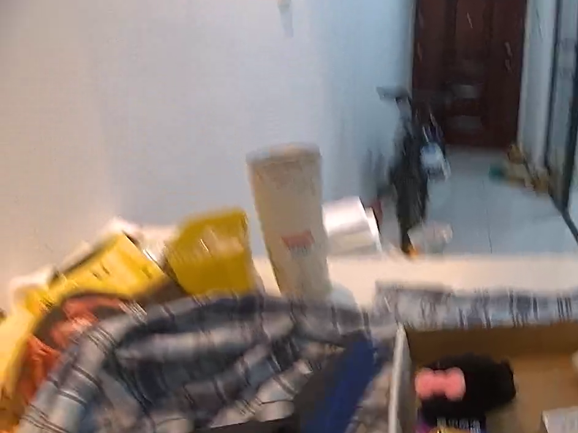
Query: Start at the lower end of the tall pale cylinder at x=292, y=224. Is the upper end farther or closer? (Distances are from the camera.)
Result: Closer
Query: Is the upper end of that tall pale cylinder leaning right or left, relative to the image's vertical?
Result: Left
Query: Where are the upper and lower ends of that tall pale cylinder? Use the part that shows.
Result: x=281, y=147 and x=308, y=301
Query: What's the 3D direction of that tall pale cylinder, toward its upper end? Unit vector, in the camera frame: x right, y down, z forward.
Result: x=-0.17, y=-0.92, z=-0.34
